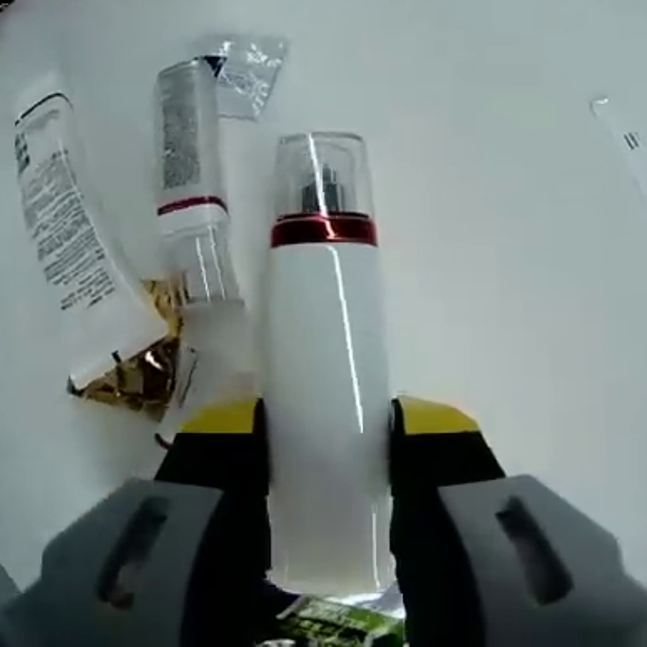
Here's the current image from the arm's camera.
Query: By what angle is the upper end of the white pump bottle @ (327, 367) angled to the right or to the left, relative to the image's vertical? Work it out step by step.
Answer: Ends: upper (327, 131); lower (329, 596)
Result: 0 degrees
